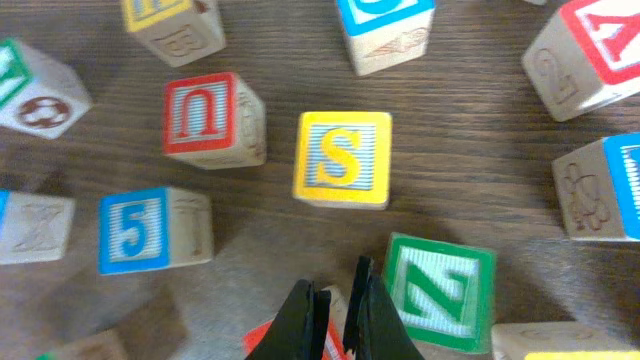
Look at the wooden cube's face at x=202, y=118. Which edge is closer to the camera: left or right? right
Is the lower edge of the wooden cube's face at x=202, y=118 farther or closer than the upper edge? closer
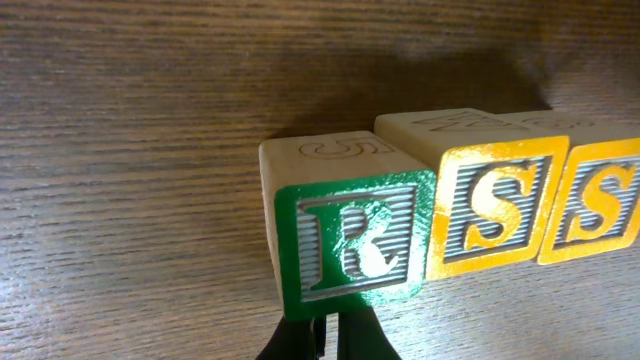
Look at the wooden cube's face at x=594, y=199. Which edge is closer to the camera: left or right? left
